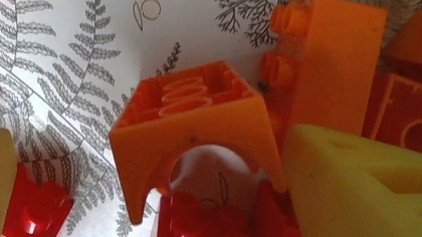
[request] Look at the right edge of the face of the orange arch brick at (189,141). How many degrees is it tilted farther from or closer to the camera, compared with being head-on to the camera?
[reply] 0°.
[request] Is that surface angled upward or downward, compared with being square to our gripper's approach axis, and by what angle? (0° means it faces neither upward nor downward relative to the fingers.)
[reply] 19° up.
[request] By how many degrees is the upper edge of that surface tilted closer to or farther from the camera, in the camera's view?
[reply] 26° closer.
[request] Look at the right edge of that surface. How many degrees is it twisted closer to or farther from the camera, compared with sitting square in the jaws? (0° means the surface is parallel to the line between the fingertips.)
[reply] 6° closer.
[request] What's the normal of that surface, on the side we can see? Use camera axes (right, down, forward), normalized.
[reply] x=0.06, y=0.40, z=-0.92
